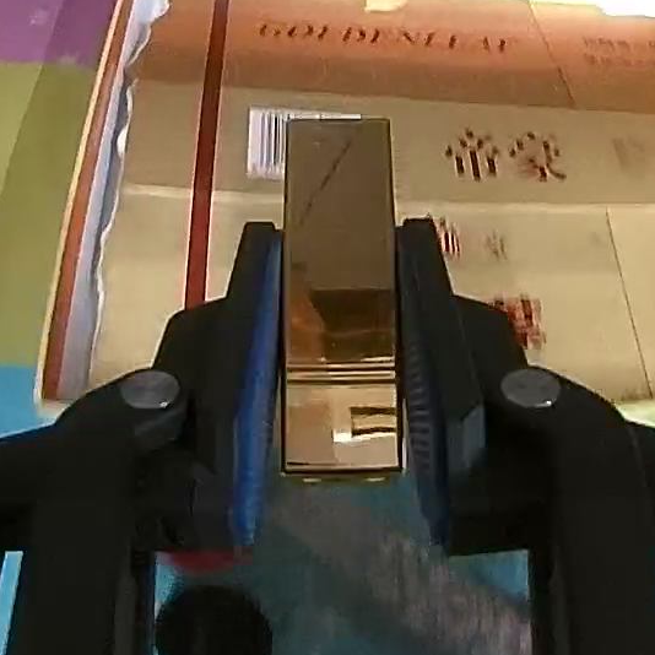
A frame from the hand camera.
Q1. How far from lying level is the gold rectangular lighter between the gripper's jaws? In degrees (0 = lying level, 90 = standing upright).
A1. 16 degrees

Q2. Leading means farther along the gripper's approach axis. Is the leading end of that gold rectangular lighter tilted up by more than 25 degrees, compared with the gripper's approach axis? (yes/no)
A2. Yes

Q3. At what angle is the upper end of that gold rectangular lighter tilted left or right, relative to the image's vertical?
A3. 2 degrees right

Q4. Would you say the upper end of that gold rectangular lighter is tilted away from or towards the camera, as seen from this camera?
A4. Away

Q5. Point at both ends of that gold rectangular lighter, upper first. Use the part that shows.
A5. (342, 117) and (331, 478)

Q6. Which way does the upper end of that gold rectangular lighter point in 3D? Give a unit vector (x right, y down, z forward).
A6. (0.03, -0.98, 0.19)

